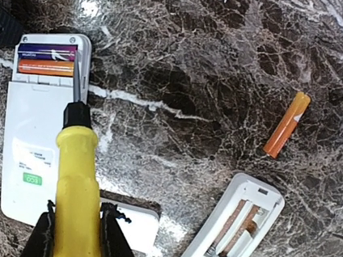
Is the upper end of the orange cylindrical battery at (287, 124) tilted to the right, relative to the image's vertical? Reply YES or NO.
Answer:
YES
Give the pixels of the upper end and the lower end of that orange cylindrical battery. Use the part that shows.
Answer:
(304, 94) and (268, 154)
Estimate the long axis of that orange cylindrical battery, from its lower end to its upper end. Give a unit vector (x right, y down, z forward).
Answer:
[0.56, -0.82, -0.15]
